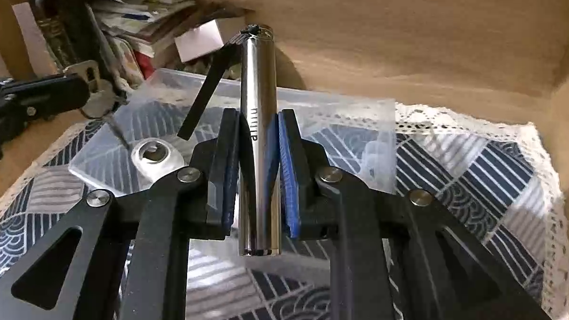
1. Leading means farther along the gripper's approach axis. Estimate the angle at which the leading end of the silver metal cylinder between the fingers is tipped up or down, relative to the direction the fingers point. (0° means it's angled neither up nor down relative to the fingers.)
Up by 35 deg.
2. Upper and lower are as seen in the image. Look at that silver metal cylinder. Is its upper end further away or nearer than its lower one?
Further away.
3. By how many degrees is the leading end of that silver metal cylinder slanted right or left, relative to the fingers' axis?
0 deg.
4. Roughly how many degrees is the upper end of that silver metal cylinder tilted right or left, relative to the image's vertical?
0 deg.
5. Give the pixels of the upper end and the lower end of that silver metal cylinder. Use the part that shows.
(258, 25) and (259, 255)
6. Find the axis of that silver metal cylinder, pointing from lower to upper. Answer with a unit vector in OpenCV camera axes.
(-0.04, -0.95, 0.31)
